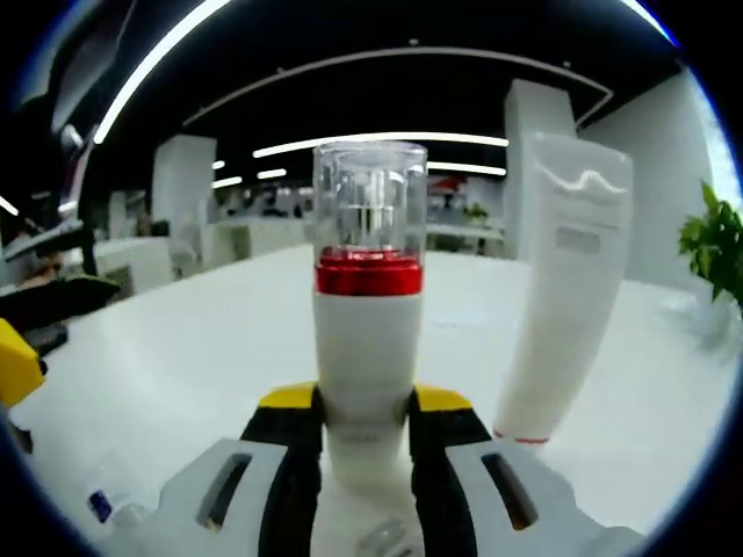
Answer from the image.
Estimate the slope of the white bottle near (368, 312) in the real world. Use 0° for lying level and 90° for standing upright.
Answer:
83 degrees.
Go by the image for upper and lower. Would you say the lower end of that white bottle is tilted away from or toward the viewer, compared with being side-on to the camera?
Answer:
Away.
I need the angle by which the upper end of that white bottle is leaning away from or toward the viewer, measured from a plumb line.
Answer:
Away by 7 degrees.
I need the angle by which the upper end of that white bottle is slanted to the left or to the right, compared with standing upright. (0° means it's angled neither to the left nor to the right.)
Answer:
0 degrees.
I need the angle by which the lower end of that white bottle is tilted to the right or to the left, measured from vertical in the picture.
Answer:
Left by 1 degree.
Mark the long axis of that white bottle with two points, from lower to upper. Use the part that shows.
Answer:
(366, 481) and (370, 141)
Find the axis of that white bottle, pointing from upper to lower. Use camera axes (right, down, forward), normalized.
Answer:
x=-0.01, y=0.99, z=0.15
